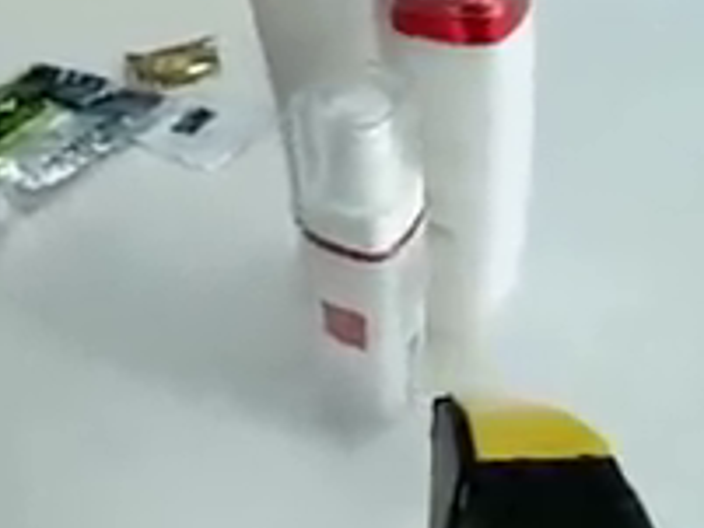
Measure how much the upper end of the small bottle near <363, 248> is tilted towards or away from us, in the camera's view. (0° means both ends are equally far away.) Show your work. Ends: upper <339, 80>; lower <374, 417>
Axis, lower to upper (right, down, forward): x=-0.11, y=-0.80, z=-0.59
Result: Towards us by 37 degrees.
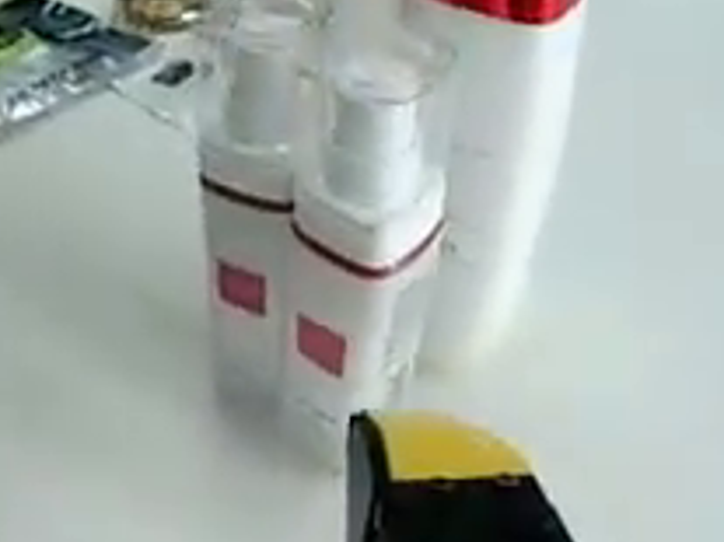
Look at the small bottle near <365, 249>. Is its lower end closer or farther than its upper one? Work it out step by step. Ends: lower <326, 458>; upper <384, 37>
Axis, upper to lower (right, down, forward): x=-0.10, y=0.77, z=0.63
Result: Farther.
